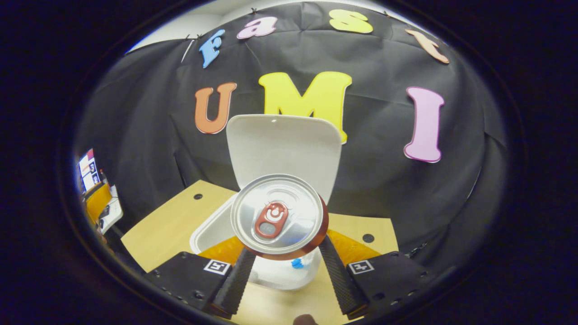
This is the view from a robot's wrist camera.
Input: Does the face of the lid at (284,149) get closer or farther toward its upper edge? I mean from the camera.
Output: Closer
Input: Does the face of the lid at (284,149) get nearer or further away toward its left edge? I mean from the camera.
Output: Further away
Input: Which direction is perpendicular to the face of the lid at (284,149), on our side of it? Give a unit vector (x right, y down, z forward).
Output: [-0.29, 0.46, -0.84]
